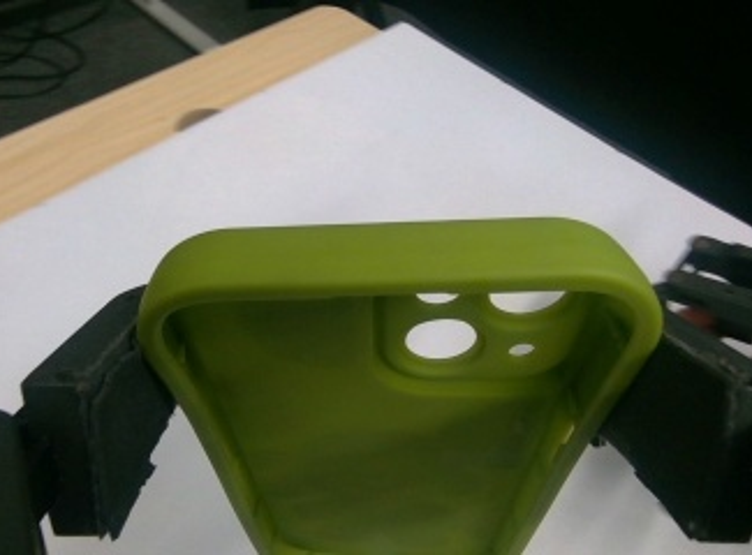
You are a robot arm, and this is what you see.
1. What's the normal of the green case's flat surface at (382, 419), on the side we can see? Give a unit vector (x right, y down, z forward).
x=0.05, y=0.63, z=-0.78
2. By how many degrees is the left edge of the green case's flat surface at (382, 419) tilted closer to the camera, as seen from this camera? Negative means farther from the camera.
5
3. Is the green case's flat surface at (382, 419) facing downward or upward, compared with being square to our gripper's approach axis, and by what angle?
Down by 21 degrees
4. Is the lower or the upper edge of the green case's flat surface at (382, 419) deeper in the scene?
Lower
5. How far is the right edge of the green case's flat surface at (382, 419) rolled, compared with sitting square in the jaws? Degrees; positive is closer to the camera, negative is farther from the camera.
1
